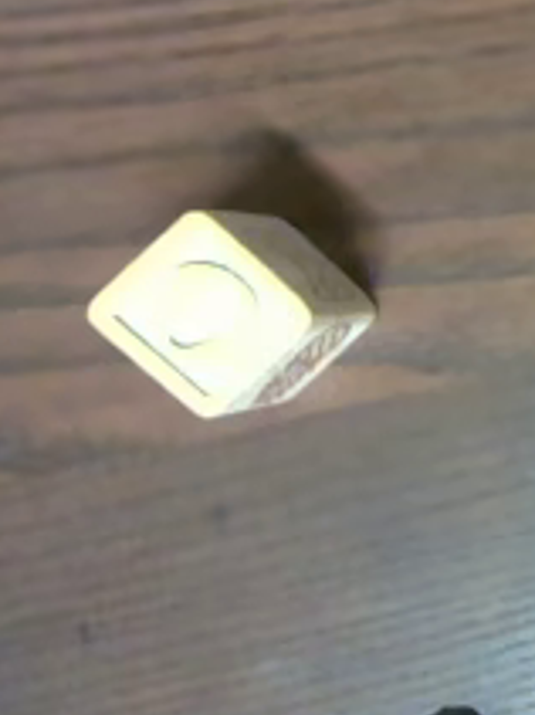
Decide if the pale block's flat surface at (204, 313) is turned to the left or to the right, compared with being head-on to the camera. left
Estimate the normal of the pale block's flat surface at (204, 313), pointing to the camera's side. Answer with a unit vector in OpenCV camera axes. x=-0.44, y=0.10, z=-0.89
